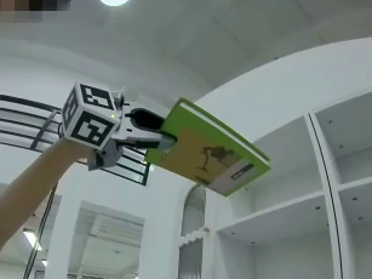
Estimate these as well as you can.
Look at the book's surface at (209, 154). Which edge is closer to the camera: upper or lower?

Upper

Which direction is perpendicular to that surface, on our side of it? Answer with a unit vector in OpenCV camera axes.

[-0.07, 0.60, -0.80]

